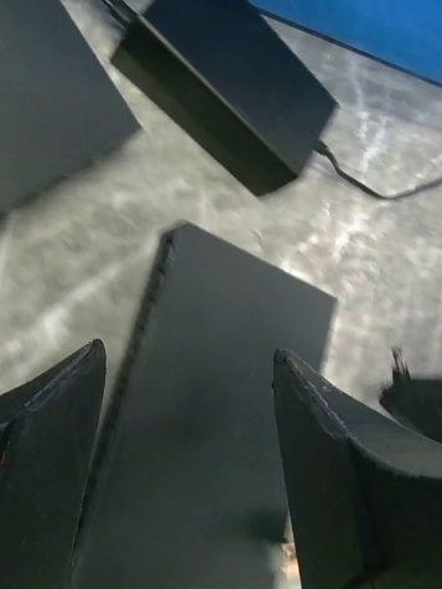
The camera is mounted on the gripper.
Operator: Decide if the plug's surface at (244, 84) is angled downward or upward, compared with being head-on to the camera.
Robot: Upward
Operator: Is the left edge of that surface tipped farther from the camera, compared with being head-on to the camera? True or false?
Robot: False
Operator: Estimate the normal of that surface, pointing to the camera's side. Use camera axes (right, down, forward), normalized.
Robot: [0.53, -0.08, -0.84]
